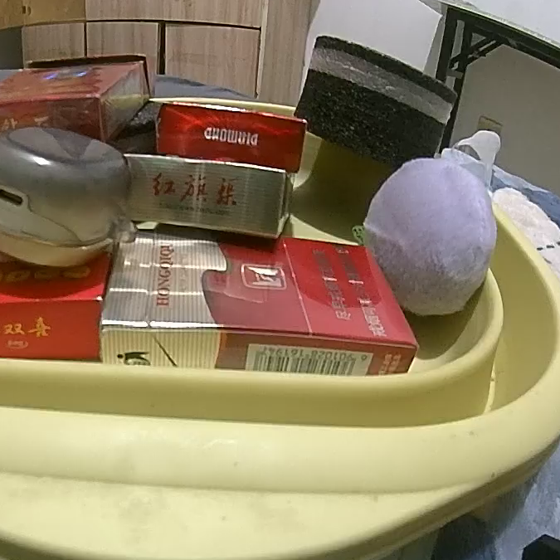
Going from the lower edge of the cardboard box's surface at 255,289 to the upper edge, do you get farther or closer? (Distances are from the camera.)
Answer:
Farther.
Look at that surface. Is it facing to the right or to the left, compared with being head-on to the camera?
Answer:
Right.
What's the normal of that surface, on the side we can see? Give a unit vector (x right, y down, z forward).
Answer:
[0.19, -0.80, -0.57]
